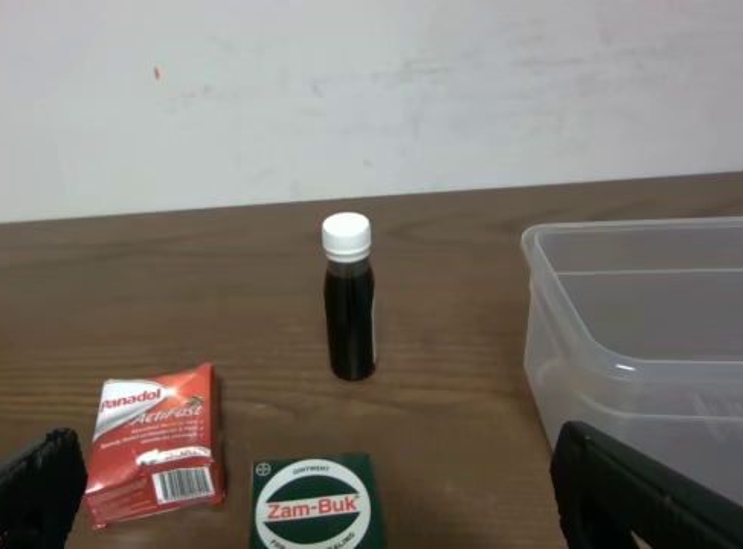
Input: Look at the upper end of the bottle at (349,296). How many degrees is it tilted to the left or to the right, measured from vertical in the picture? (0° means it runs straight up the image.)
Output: 5° left
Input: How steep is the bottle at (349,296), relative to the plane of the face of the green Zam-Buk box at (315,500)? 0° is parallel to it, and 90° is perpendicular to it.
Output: 84°
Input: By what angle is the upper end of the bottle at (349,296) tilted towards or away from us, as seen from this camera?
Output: 30° towards
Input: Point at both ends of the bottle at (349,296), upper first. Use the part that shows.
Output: (343,212) and (356,380)
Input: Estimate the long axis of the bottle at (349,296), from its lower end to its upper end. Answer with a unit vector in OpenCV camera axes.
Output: (-0.05, -0.89, -0.45)
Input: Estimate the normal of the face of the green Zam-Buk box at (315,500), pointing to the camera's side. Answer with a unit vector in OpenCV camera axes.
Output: (-0.04, -0.85, -0.53)
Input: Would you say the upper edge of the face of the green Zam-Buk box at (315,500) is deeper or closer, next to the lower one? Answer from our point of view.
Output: deeper
